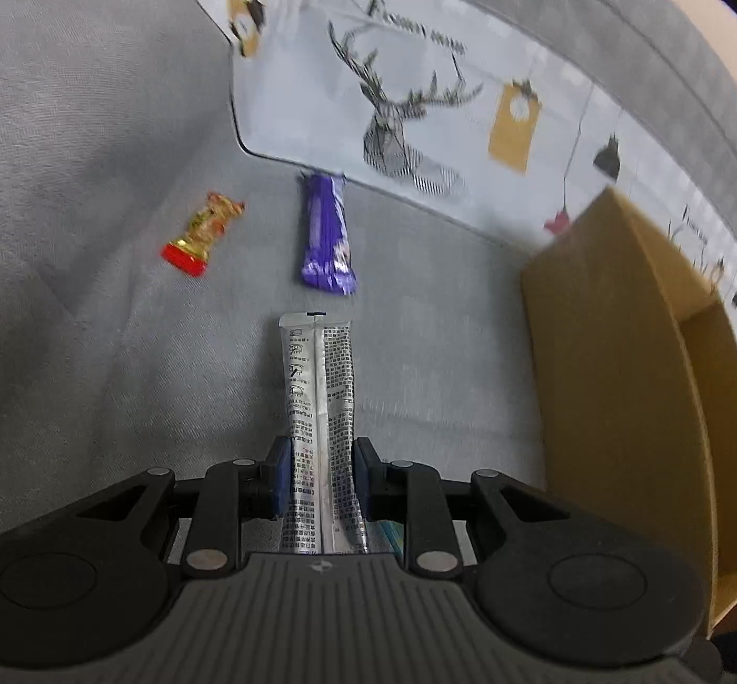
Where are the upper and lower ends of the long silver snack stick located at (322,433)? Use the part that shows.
(318,311) and (327,555)

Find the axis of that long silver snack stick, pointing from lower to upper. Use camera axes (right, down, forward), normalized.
[-0.09, -0.88, 0.46]

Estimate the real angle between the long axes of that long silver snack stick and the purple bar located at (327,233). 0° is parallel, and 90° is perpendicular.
7°

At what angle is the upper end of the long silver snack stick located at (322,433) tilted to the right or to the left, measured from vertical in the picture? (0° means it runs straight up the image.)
to the left by 2°

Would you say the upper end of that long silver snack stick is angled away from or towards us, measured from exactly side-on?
away from us

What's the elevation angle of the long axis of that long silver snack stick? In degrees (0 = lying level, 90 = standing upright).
1°

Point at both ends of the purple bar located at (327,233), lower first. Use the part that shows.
(328,296) and (326,172)

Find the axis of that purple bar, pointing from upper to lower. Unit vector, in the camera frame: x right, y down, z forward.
[0.05, 0.93, -0.36]

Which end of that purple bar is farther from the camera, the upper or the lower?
the upper end

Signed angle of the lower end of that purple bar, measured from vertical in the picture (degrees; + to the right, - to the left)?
1

